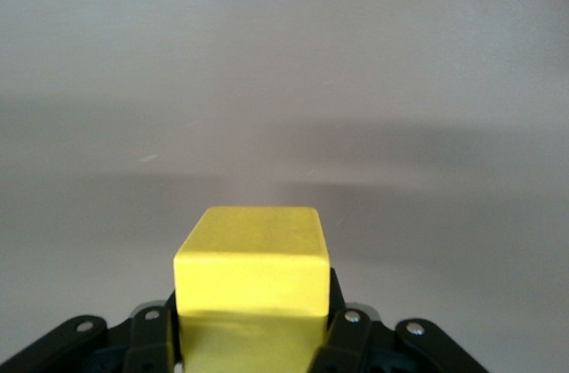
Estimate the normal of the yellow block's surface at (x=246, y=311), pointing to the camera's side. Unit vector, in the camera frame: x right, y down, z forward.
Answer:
x=0.03, y=0.27, z=-0.96
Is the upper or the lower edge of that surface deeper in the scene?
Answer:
lower
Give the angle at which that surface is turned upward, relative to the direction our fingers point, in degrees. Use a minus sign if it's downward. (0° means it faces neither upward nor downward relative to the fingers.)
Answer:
-5
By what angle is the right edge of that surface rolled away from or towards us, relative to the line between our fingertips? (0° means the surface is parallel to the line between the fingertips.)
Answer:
2 degrees away
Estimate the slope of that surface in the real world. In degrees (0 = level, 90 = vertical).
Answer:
4 degrees
